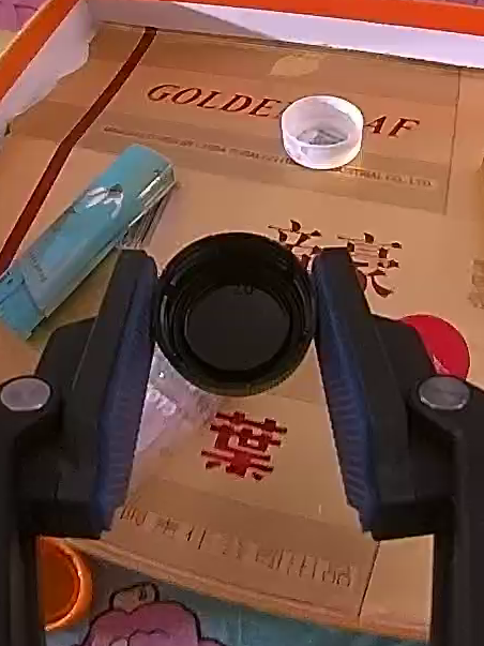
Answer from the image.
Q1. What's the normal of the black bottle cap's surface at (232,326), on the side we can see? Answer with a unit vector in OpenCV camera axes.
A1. [-0.16, 0.03, -0.99]

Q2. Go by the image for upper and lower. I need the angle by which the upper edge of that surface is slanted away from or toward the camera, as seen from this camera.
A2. Toward the camera by 2 degrees

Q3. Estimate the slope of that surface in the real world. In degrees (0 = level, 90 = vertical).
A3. 30 degrees

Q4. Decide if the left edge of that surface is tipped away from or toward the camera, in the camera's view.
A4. Away from the camera

